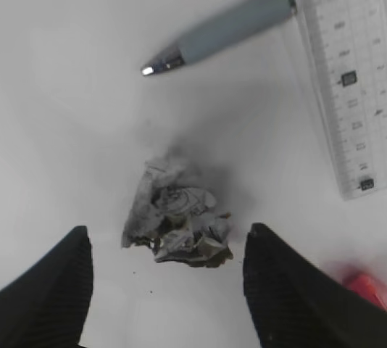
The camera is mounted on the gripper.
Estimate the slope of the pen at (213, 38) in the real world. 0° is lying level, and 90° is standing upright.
2 deg

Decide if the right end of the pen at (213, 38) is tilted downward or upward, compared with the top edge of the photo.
Upward

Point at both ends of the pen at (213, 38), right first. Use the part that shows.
(295, 2) and (140, 70)

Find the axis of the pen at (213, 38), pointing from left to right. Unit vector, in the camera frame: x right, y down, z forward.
x=0.93, y=-0.33, z=-0.15

